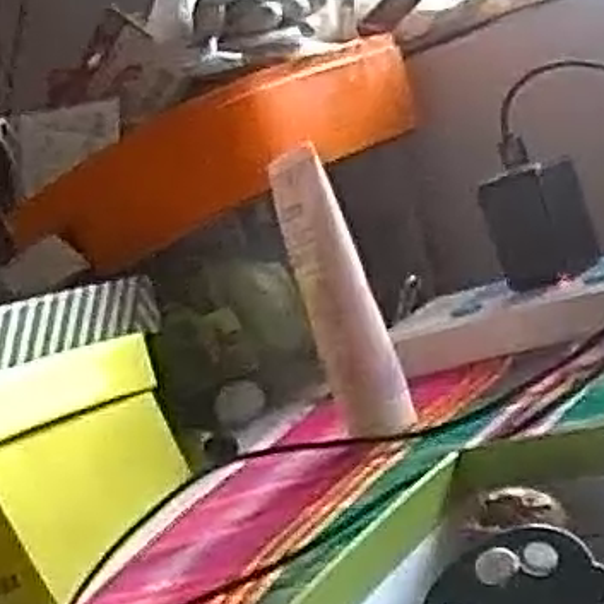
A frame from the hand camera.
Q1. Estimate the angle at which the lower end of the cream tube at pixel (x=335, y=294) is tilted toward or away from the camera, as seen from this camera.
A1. Away from the camera by 3 deg.

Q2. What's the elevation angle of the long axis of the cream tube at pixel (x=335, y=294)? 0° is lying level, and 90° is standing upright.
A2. 86 deg.

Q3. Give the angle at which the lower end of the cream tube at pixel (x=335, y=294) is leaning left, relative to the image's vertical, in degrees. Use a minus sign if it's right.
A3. -19

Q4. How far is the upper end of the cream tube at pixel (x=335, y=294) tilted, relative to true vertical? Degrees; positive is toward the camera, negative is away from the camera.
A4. -4

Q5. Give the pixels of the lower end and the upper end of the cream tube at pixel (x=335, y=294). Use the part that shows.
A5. (x=387, y=439) and (x=288, y=150)

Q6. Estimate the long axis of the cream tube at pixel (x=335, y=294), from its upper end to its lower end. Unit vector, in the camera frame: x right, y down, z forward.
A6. (0.37, 0.93, 0.05)

